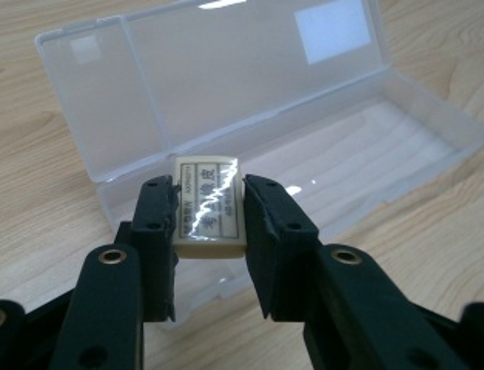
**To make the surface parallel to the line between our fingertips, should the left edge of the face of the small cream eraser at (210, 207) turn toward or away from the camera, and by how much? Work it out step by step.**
Normal (right, down, forward): (0.16, -0.55, -0.82)
Line between the fingertips: (0.98, 0.00, 0.19)
Result: 0°

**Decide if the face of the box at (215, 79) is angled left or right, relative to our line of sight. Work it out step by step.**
Normal (right, down, forward): (0.55, 0.11, -0.83)
Result: Right

